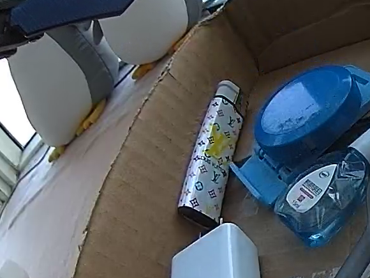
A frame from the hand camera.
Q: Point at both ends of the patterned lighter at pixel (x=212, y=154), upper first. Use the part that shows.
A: (x=235, y=83) and (x=196, y=226)
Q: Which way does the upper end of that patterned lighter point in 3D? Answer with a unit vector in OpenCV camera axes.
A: x=0.25, y=-0.75, z=0.62
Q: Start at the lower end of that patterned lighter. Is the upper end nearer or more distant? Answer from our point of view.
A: More distant.
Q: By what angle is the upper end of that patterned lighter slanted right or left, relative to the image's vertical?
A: 15° right.
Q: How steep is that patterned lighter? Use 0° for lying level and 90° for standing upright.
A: 3°.
